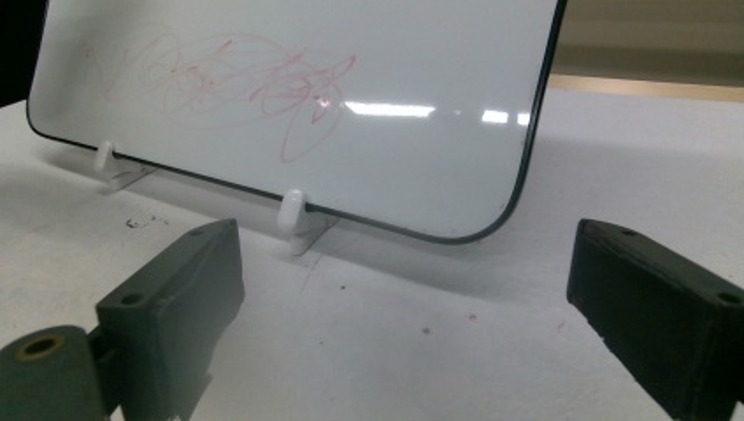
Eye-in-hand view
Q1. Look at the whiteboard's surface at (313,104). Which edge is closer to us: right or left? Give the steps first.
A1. Normal (right, down, forward): x=-0.40, y=-0.07, z=-0.91
Result: Right.

